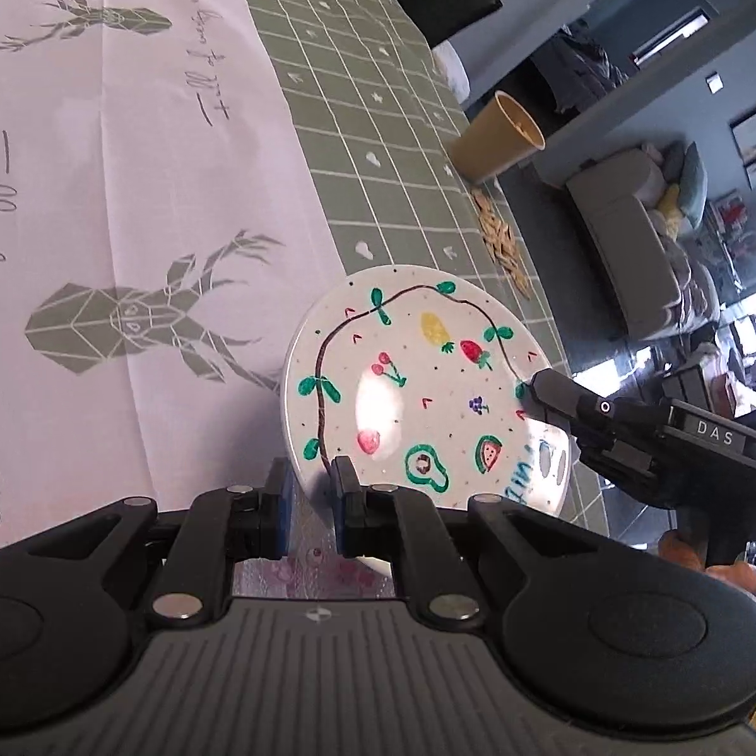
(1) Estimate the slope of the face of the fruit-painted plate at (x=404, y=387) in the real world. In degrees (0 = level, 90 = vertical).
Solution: 7°.
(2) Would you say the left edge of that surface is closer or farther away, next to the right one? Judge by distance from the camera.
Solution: Closer.
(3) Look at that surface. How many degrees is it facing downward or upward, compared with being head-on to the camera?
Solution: 13° up.
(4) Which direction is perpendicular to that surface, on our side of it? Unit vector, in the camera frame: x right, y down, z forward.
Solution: (0.57, -0.19, -0.80)
